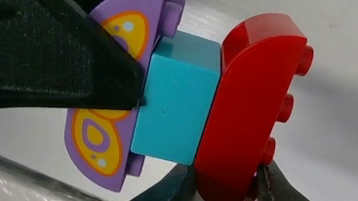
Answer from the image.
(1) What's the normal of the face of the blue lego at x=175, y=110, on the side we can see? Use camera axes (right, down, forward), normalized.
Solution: (-0.10, 0.39, -0.92)
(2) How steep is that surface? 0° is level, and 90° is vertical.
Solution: 14 deg.
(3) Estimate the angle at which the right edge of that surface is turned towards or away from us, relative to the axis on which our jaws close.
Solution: Away from us by 4 deg.
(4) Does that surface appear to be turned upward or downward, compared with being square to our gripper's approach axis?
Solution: Upward.
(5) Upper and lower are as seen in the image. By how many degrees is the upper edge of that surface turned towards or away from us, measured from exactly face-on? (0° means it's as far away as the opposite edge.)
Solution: Towards us by 25 deg.
